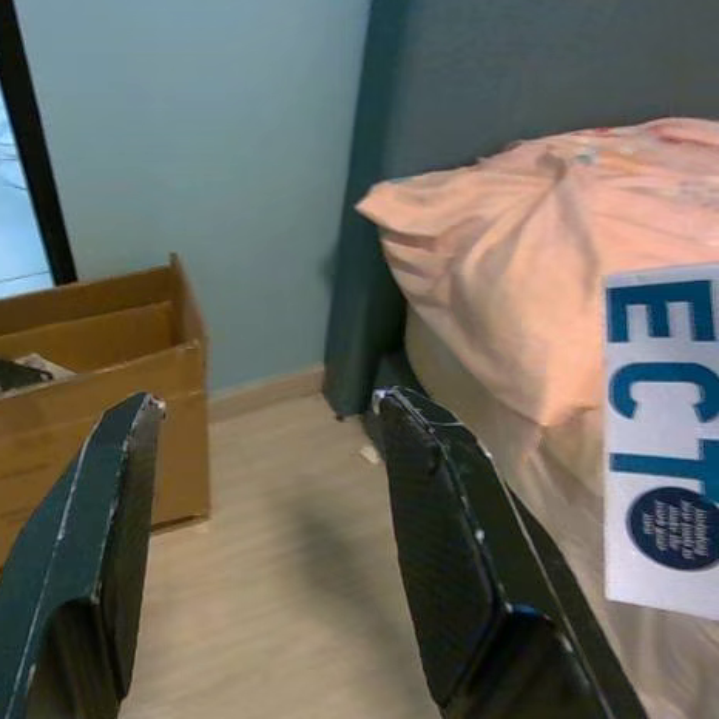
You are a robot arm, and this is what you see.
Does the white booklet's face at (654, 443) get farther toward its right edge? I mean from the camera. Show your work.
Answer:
Normal (right, down, forward): x=-0.52, y=-0.10, z=-0.85
Result: No
